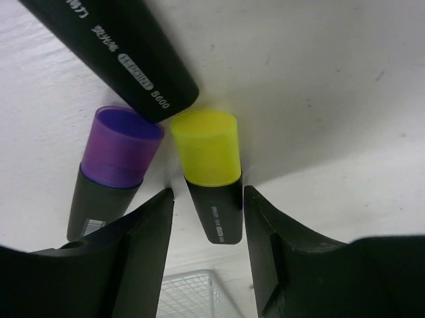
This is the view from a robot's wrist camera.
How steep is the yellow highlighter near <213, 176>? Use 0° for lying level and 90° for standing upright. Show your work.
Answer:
Ends: lower <225, 245>; upper <200, 109>
Axis, upper to lower (right, down, forward): [0.12, 0.70, 0.70]
Up: [0.09, 0.73, -0.68]
Result: 3 degrees
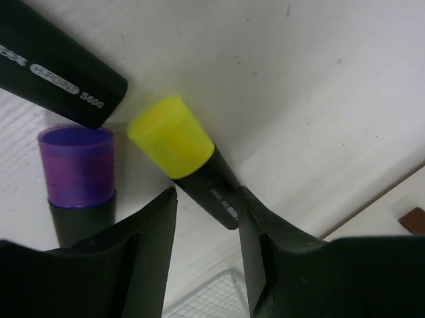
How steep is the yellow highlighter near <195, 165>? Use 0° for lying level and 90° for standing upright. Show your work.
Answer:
Ends: upper <148, 108>; lower <242, 222>
Axis, lower to upper (right, down, forward): [-0.43, -0.60, -0.67]
Up: [0.37, 0.59, -0.72]
Result: 2 degrees
